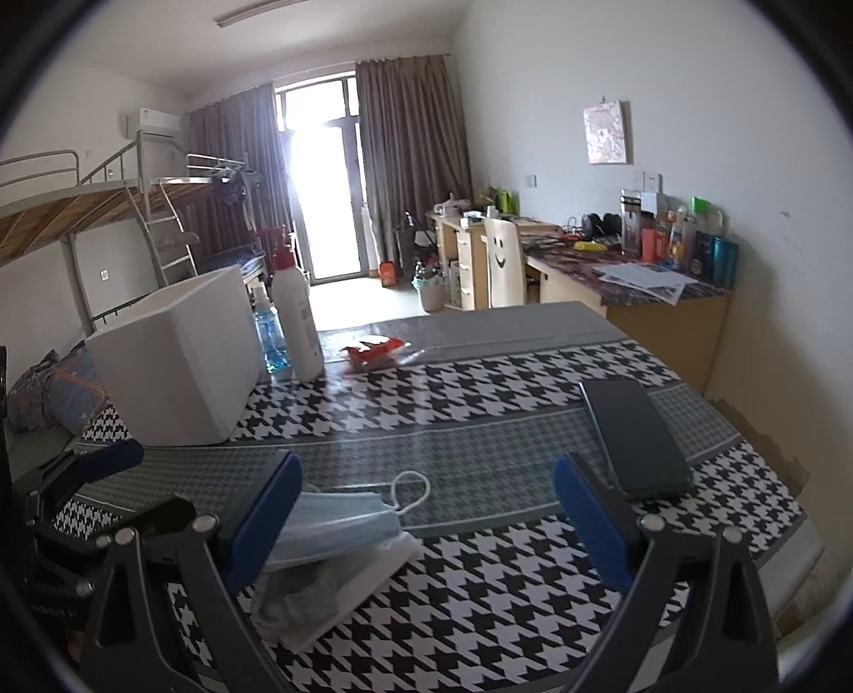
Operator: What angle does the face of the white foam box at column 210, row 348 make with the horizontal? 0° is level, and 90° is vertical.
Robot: 88 degrees.
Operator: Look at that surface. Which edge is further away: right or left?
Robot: Right.
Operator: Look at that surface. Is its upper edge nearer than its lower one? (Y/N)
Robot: N
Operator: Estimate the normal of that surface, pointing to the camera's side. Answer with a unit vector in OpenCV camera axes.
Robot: (0.99, -0.10, 0.06)
